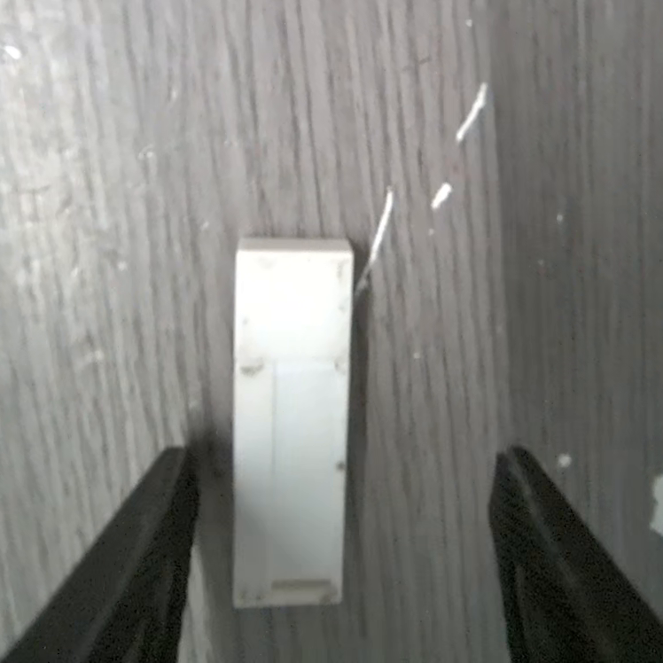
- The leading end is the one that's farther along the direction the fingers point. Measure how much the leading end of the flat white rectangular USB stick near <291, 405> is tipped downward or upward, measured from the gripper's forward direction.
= 72° upward.
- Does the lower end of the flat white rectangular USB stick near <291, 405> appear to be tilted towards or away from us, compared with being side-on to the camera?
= Away from us.
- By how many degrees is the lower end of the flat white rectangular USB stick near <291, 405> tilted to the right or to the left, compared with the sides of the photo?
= 1° to the left.
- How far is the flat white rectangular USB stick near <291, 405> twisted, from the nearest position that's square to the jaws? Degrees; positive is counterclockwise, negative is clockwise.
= -2
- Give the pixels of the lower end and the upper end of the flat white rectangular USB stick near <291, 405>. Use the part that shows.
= <286, 607> and <296, 239>
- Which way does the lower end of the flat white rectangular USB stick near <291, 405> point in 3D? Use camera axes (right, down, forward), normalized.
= x=-0.03, y=0.90, z=0.43
